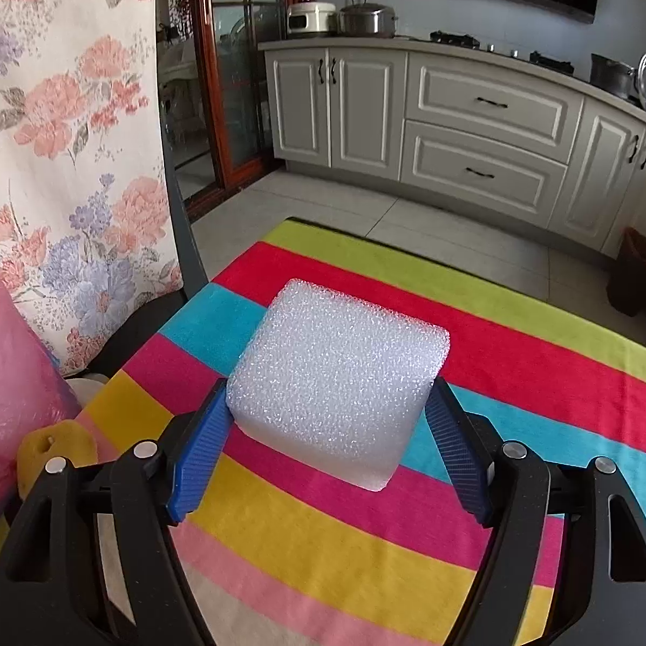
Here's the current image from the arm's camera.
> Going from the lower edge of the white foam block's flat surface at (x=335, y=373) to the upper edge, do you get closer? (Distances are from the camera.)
No
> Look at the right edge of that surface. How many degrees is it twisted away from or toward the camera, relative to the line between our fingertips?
0 deg
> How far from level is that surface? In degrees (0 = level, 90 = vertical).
14 deg
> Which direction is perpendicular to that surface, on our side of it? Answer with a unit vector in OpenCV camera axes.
(-0.02, -0.45, -0.89)
